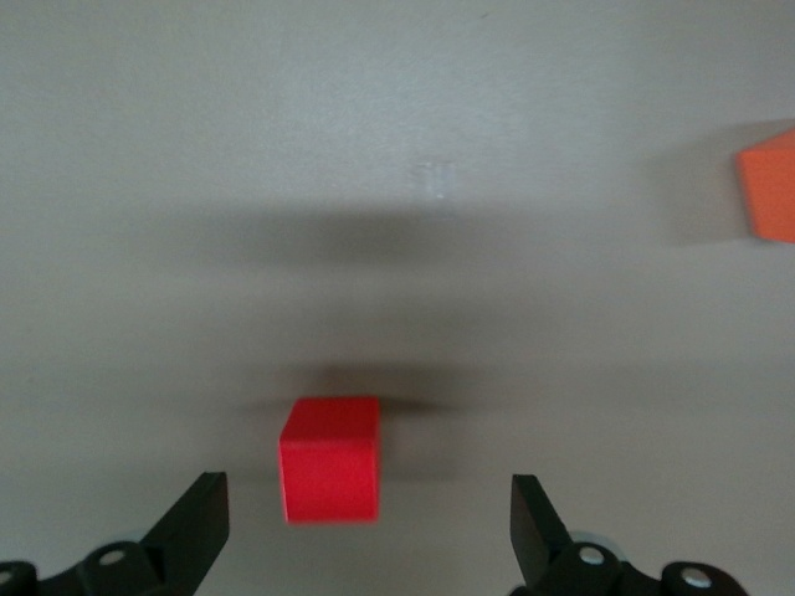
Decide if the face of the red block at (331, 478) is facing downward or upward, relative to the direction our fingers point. Down
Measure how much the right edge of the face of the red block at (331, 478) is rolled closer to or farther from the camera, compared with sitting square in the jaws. 0 deg
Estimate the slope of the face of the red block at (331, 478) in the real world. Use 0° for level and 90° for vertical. 2 deg
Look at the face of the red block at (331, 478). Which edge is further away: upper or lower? Lower
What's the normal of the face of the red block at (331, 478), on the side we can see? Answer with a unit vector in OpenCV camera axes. x=-0.01, y=0.23, z=-0.97
